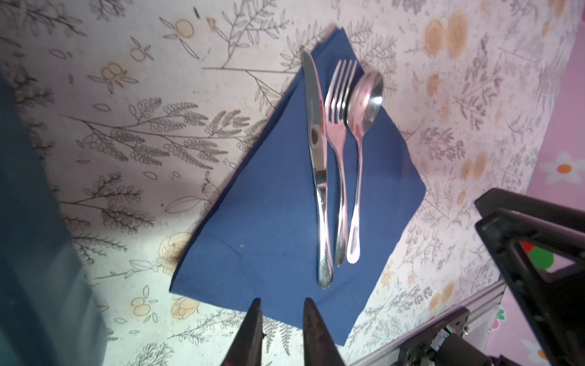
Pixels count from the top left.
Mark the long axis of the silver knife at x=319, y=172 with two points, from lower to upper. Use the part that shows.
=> x=327, y=288 and x=311, y=48
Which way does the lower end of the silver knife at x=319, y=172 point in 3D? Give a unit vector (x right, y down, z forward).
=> x=0.11, y=0.96, z=0.26
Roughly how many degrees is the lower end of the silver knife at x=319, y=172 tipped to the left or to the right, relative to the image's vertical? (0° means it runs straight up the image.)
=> 4 deg right
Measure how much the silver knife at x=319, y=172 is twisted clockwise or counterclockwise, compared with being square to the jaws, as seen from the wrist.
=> 7 deg CCW
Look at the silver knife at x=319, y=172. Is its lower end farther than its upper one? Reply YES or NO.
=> YES
